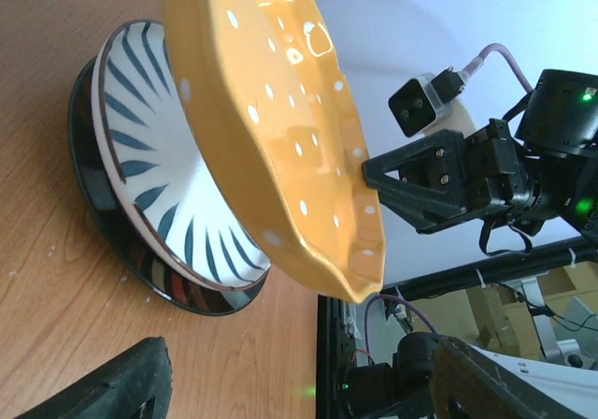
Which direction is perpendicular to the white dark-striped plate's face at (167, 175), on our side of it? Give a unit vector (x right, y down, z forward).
[0.91, -0.30, -0.29]
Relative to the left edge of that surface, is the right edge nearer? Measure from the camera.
no
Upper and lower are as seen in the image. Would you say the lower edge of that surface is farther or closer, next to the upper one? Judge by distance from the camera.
closer
